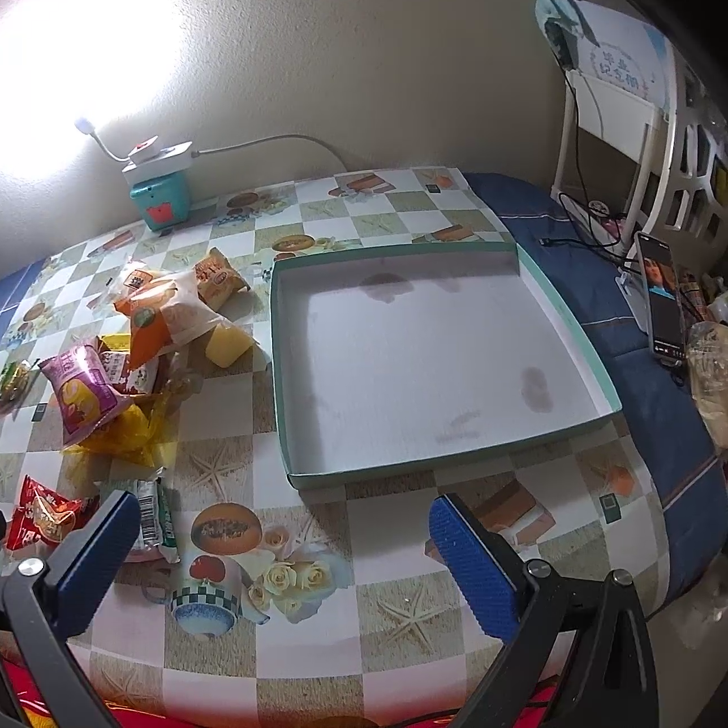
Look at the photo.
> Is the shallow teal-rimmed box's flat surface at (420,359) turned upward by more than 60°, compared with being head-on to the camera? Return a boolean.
false
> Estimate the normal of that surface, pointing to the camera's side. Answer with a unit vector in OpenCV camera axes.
x=0.02, y=-0.60, z=-0.80
